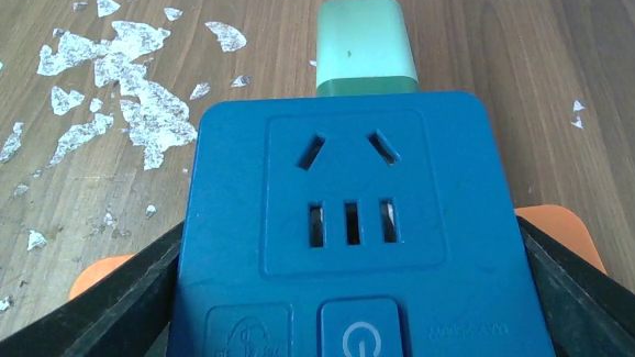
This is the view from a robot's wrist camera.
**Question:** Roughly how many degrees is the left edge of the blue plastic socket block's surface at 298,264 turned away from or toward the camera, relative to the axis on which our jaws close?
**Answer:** 2 degrees toward.

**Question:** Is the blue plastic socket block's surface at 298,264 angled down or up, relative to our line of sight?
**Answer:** Up.

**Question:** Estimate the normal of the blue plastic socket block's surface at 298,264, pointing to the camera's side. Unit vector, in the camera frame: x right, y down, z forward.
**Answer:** x=-0.04, y=-0.39, z=-0.92

